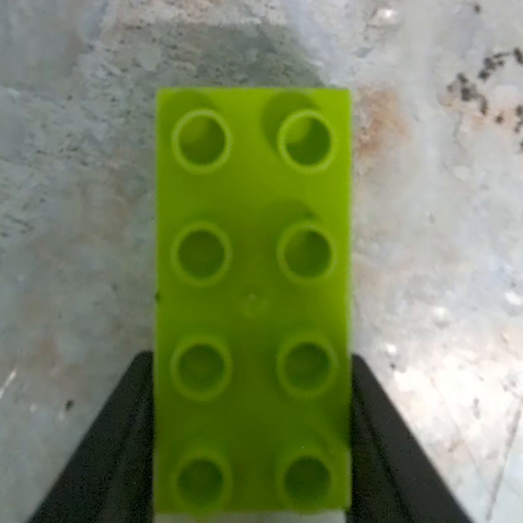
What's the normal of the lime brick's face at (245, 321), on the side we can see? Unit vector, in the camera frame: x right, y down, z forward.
x=0.05, y=0.31, z=-0.95
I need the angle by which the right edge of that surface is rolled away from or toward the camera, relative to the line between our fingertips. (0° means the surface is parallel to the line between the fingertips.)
1° away.
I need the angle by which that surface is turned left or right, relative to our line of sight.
1° right.
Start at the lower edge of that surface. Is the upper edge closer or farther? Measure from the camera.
Closer.
